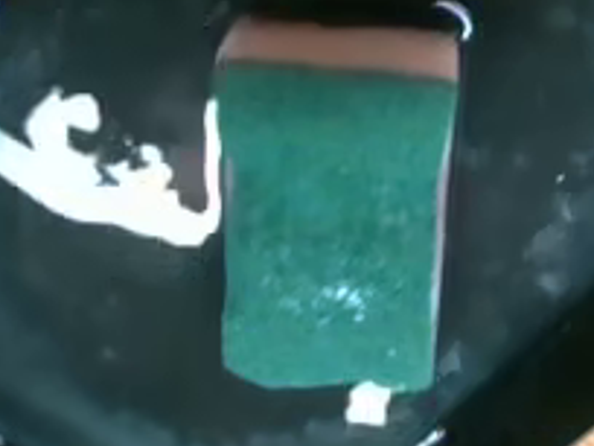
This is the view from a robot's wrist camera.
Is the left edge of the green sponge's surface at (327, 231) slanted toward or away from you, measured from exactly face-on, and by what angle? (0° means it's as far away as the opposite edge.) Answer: 6 degrees away.
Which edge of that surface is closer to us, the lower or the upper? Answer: Upper.
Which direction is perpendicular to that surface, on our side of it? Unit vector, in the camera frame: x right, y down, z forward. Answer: x=-0.11, y=0.50, z=-0.86
